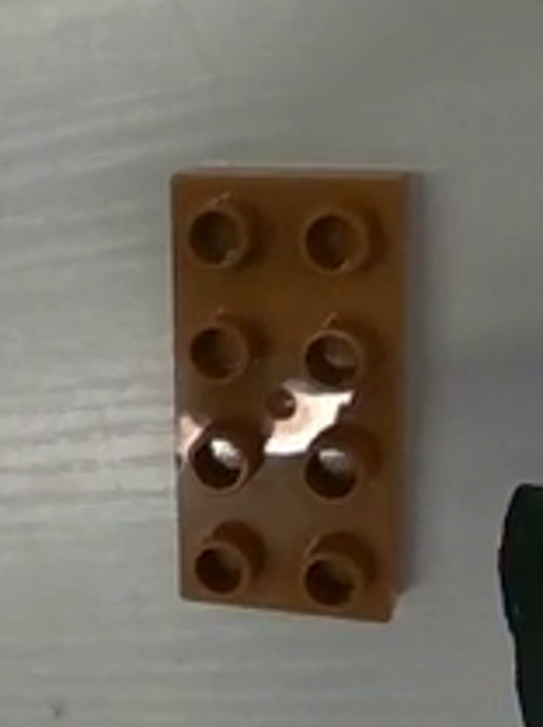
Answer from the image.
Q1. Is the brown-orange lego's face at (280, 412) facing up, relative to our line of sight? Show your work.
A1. Normal (right, down, forward): (-0.21, 0.26, -0.94)
Result: no

